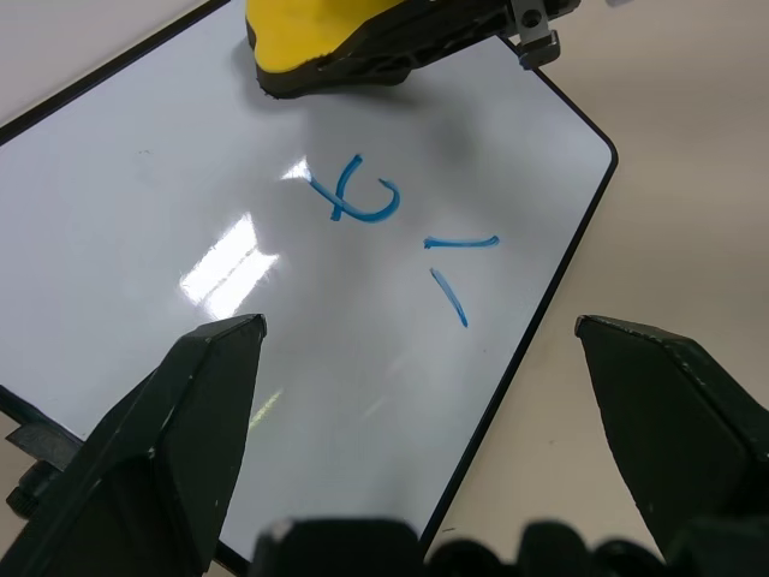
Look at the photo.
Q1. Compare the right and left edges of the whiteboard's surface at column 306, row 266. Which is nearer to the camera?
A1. The left edge

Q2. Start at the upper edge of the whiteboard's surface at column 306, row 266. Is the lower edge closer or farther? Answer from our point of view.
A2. Closer

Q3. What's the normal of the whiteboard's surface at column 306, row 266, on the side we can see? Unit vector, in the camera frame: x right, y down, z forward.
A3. x=0.39, y=-0.29, z=-0.87

